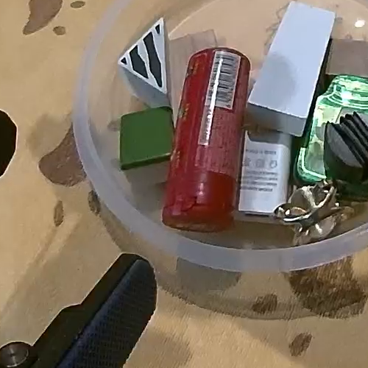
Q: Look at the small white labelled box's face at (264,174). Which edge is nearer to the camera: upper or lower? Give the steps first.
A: Normal (right, down, forward): (-0.23, -0.33, -0.92)
Result: lower
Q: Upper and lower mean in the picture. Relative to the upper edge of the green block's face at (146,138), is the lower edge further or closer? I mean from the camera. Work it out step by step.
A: Normal (right, down, forward): (-0.18, -0.63, -0.75)
Result: closer
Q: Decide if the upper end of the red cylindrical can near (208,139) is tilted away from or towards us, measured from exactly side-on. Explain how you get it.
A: Ends: upper (221,47); lower (198,232)
Axis, lower to upper (right, down, forward): (0.13, -0.94, 0.32)
Result: away
